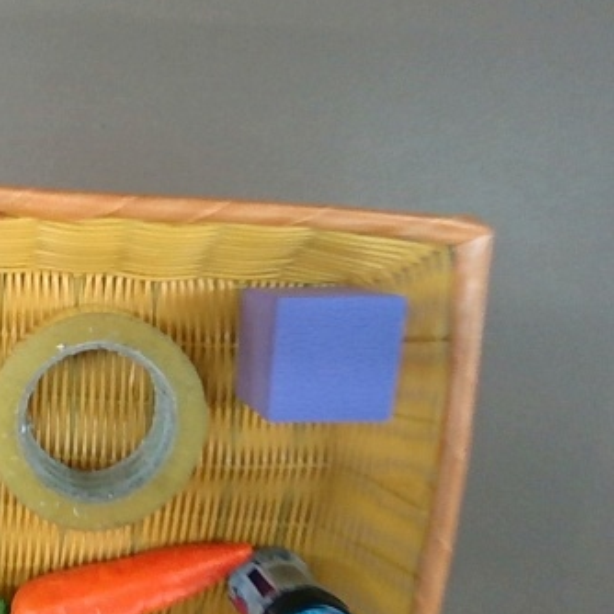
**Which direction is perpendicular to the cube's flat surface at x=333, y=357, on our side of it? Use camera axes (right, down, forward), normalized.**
x=0.33, y=0.09, z=-0.94

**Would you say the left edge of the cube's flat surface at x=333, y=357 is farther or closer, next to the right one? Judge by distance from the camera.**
Closer.

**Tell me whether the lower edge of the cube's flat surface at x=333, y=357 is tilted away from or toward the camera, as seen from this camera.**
Away.

